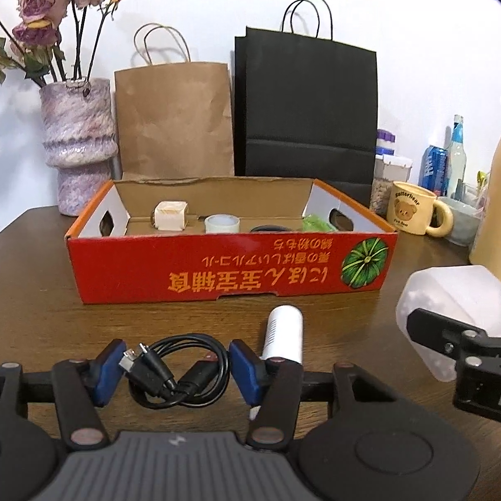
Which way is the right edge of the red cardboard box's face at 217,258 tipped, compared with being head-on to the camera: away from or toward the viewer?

away

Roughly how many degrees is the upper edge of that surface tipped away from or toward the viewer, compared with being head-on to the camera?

toward by 30°

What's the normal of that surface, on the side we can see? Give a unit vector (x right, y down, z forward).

(0.23, 0.48, -0.85)

